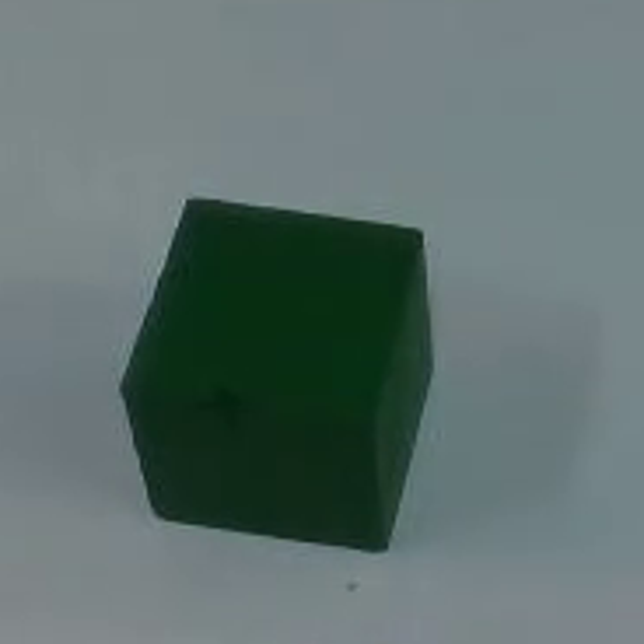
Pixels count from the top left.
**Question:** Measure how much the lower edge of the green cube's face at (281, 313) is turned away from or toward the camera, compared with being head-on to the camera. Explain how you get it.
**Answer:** Normal (right, down, forward): [-0.08, -0.60, -0.79]
Result: 38 degrees toward the camera

